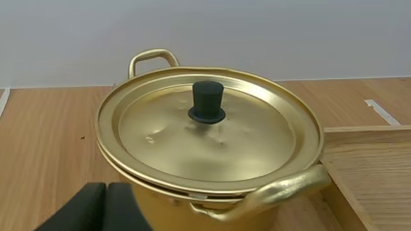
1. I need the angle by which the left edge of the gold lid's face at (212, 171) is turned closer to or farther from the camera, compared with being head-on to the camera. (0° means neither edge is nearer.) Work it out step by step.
Normal (right, down, forward): x=0.08, y=-0.84, z=-0.53
Result: 8 deg closer
